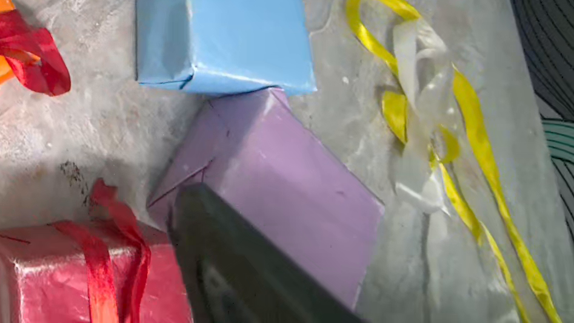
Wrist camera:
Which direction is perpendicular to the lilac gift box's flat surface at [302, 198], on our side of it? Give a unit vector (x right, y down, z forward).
[0.73, -0.03, -0.69]
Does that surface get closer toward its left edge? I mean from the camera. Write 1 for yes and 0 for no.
1
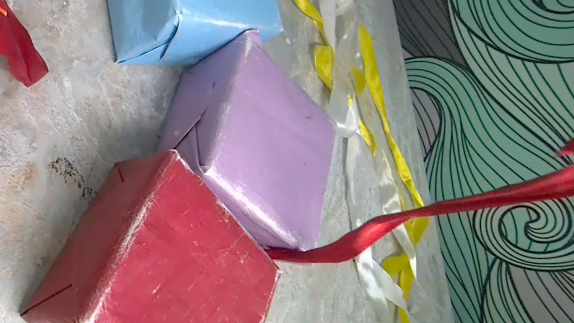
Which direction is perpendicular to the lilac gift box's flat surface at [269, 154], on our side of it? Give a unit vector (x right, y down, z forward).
[0.81, -0.20, -0.55]
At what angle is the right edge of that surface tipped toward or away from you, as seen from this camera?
54° away
